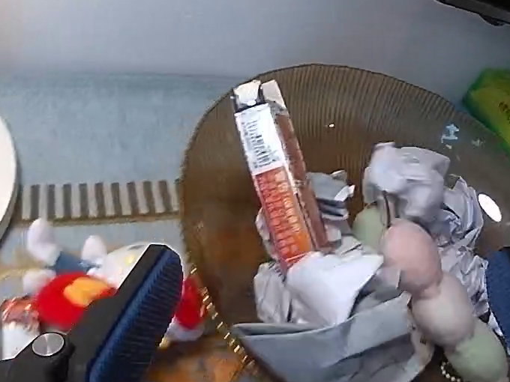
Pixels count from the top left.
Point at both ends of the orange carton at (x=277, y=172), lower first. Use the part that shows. (x=305, y=263) and (x=251, y=81)
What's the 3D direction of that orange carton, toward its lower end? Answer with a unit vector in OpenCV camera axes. x=0.26, y=0.93, z=-0.26
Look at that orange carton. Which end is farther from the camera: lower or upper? upper
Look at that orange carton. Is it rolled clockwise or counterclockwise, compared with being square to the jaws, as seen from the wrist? CCW
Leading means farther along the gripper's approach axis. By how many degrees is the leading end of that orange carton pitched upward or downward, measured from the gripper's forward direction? up by 53°
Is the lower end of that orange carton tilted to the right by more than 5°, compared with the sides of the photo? yes
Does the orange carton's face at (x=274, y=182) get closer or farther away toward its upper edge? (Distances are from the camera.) farther away
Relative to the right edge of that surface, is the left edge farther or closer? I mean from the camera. farther
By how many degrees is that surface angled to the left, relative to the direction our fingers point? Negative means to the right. 6
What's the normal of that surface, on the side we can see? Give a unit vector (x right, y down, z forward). x=-0.22, y=-0.21, z=-0.95
